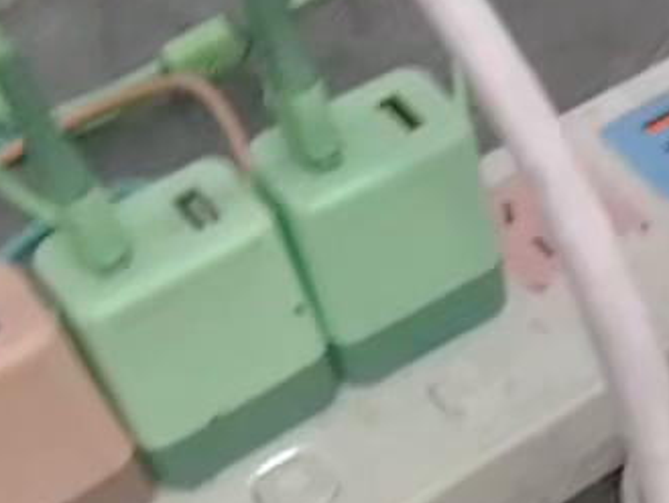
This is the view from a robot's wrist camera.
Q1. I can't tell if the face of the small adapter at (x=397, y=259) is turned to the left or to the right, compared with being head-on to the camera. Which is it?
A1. Right

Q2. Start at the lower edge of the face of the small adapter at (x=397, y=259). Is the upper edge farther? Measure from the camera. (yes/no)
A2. No

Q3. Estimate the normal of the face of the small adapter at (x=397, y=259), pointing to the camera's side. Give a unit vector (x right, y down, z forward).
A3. (0.42, 0.48, -0.77)

